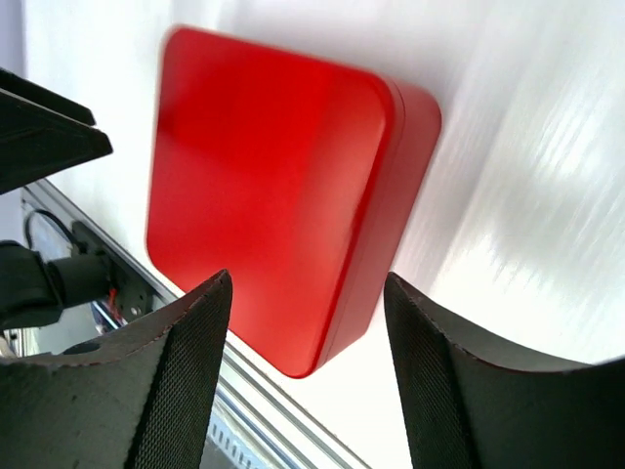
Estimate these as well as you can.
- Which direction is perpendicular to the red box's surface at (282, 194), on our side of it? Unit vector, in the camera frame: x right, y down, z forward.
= (-0.60, 0.17, -0.78)
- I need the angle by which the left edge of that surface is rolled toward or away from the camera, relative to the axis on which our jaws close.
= 37 deg away from the camera
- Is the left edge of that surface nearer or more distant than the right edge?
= more distant
